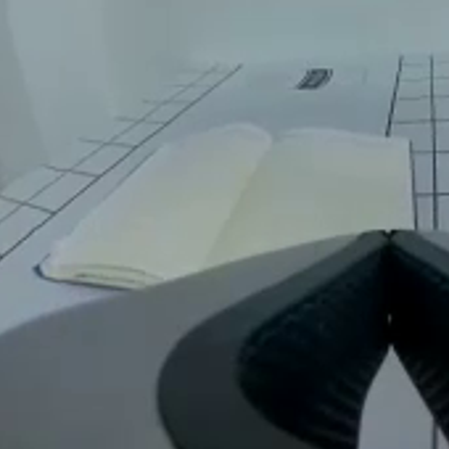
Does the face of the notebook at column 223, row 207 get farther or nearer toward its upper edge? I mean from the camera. Farther.
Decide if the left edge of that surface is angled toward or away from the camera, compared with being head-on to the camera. Away.
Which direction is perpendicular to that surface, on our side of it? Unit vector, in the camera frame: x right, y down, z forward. (-0.30, -0.73, -0.62)
